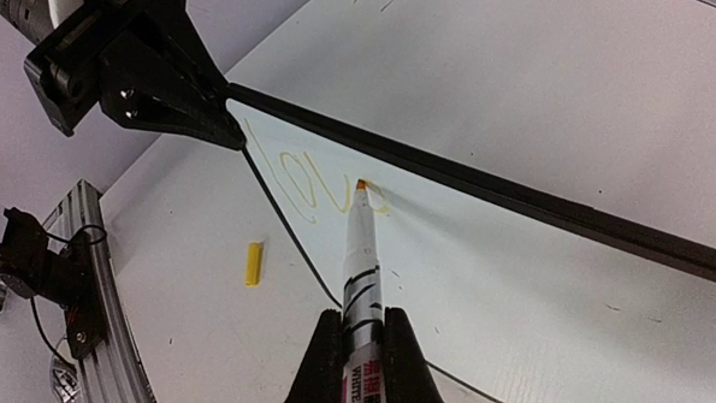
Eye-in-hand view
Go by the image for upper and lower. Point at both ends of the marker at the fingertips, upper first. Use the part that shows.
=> [361, 179] and [363, 402]
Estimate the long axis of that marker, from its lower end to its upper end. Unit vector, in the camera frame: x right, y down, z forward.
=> [0.00, -0.56, 0.83]
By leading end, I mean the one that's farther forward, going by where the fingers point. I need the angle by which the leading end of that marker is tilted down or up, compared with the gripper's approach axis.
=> 4 degrees down
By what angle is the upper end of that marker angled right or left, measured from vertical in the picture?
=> 1 degree left
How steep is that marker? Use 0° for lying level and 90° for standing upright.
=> 24 degrees
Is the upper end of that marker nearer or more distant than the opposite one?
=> more distant
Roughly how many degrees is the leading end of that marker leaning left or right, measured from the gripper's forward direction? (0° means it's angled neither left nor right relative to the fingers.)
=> 1 degree left
